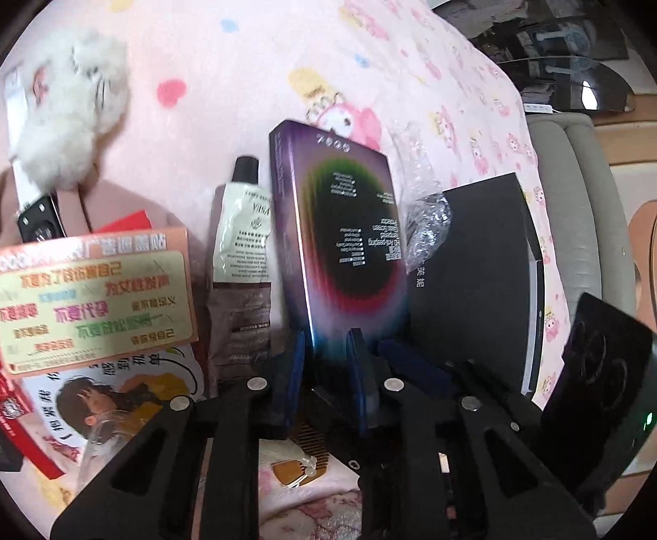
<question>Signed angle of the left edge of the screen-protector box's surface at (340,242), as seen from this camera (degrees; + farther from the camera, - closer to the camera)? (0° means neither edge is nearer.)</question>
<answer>-43</answer>
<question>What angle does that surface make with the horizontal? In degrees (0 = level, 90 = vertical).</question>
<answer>3°</answer>
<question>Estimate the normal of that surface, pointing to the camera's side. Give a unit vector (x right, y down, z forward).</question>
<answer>[0.64, -0.07, -0.76]</answer>
